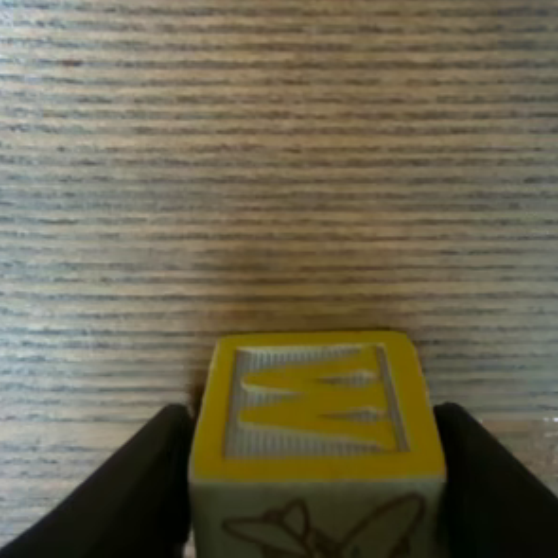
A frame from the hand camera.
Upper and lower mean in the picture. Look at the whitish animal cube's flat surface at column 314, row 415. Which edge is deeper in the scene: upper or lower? upper
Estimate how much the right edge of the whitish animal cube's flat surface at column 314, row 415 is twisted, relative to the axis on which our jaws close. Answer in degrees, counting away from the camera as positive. -1
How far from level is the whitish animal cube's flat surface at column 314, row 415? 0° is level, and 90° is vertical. 82°
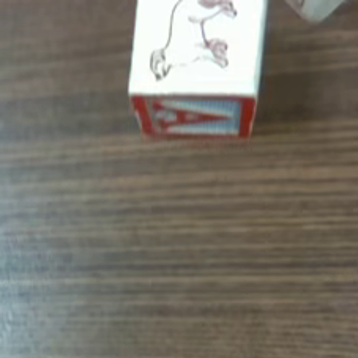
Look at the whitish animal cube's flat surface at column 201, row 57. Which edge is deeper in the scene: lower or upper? upper
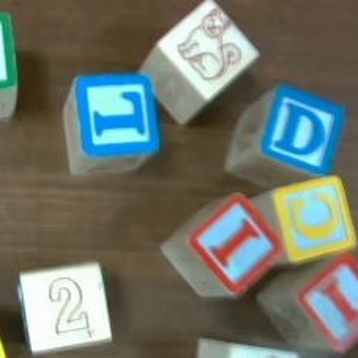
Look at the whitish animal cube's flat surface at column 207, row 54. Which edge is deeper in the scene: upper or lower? upper
